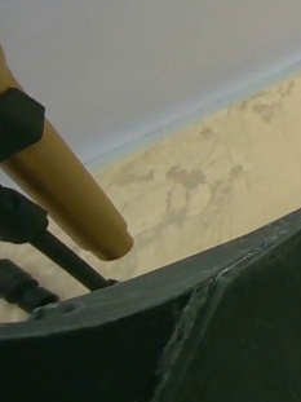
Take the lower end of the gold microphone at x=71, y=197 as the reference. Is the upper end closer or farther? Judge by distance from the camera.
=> closer
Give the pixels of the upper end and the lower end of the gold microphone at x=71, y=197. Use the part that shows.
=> x=15, y=133 and x=122, y=256
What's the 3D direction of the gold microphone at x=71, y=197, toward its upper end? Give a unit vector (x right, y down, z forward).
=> x=-0.35, y=-0.59, z=-0.73
